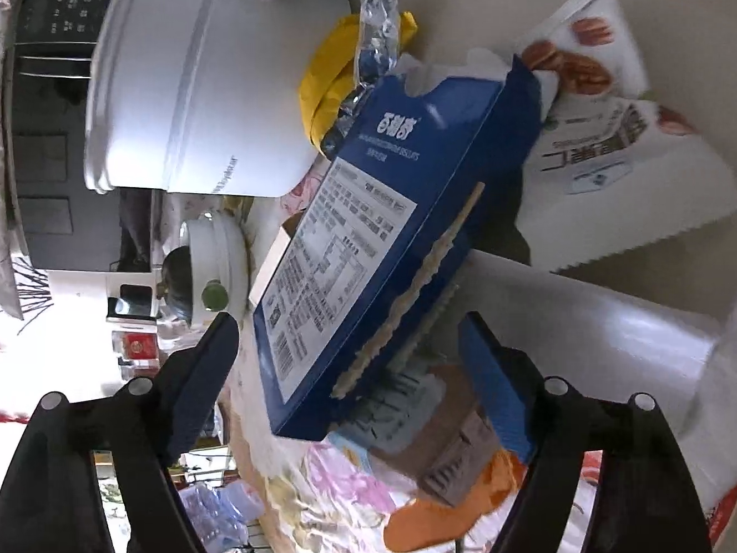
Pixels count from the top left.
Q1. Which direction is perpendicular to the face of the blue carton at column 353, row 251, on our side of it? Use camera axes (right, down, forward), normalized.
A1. (-0.73, -0.27, -0.62)

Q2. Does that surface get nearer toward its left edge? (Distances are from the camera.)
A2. Nope.

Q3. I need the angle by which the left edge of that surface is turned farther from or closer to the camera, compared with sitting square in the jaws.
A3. 50 degrees farther.

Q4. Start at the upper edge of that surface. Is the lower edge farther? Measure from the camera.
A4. Nope.

